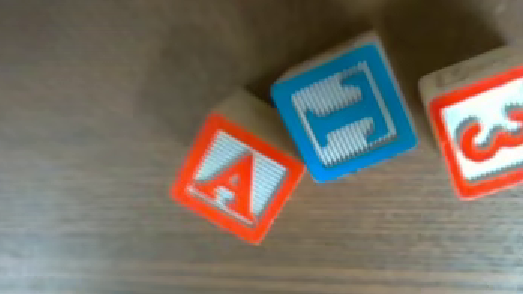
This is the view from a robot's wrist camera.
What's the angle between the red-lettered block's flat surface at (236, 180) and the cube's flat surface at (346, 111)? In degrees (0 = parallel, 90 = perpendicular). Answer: 0°.
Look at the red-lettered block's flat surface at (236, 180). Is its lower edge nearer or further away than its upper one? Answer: Further away.
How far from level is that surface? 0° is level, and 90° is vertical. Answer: 1°.
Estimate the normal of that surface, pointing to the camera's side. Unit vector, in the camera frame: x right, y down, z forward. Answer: (-0.21, 0.30, -0.93)
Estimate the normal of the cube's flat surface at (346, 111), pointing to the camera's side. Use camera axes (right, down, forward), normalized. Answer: (-0.20, 0.31, -0.93)
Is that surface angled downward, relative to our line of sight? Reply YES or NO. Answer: YES
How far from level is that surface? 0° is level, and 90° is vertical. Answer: 0°.
